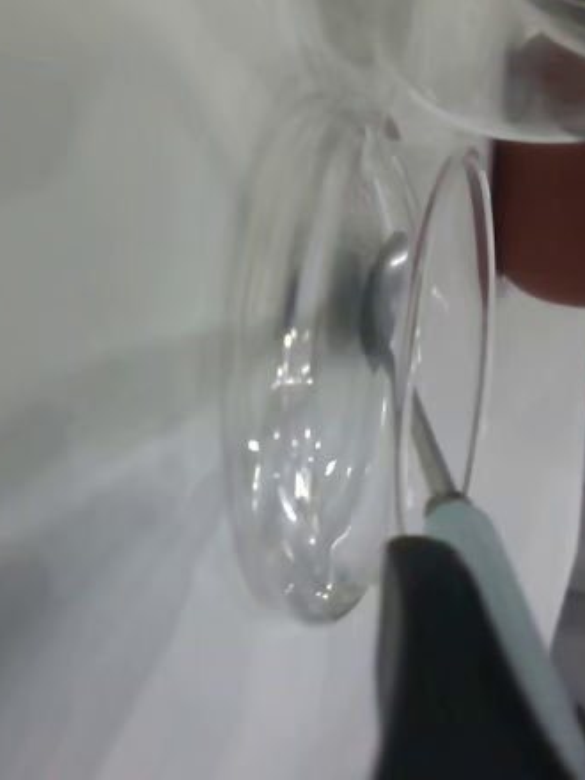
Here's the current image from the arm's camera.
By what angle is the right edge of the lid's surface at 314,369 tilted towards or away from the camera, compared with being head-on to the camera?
71° away from the camera.

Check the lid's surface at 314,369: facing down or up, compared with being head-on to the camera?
Down.

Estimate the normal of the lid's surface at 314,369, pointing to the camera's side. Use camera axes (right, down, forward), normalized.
(0.94, 0.10, -0.34)

